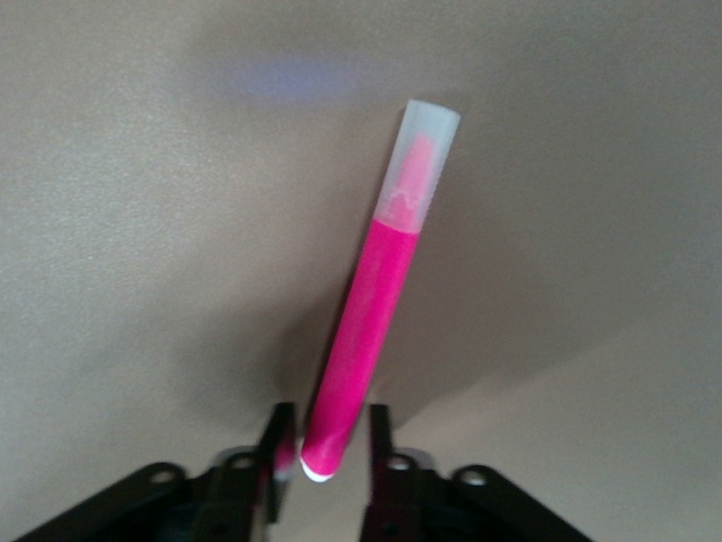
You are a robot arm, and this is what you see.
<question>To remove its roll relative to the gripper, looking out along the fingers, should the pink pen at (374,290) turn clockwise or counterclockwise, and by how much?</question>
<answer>Turn it counterclockwise by 17°.</answer>
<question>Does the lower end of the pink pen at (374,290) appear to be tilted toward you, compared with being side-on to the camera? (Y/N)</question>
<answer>N</answer>
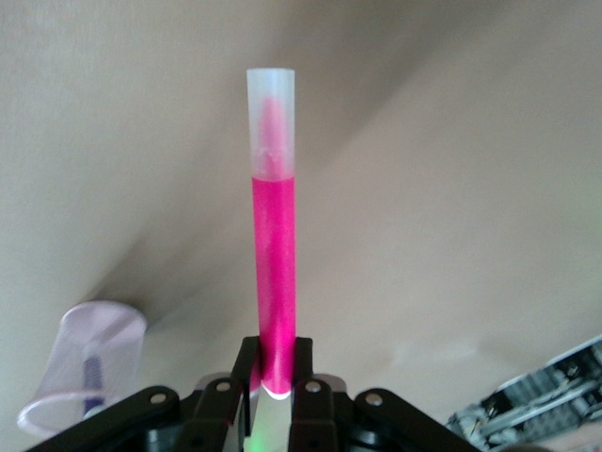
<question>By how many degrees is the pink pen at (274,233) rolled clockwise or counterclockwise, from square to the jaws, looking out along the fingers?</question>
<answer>0°.</answer>
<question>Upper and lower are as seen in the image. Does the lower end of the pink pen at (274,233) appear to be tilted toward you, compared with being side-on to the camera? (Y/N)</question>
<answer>N</answer>
